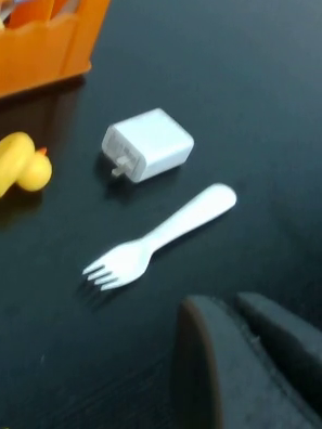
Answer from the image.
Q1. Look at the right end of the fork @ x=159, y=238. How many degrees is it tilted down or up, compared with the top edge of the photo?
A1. up by 35 deg

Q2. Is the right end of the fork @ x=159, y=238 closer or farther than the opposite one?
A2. farther

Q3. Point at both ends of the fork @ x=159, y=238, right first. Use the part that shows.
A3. x=230, y=188 and x=92, y=287

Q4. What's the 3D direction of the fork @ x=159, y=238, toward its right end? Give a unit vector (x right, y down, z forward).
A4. x=0.60, y=-0.44, z=0.66

